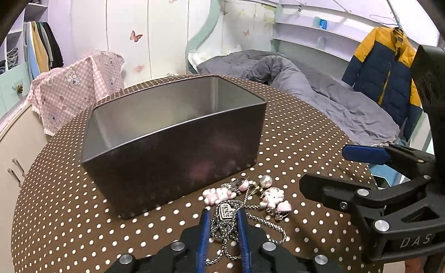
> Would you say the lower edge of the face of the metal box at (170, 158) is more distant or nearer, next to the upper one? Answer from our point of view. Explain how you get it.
Normal (right, down, forward): (0.51, 0.50, -0.70)
Result: more distant
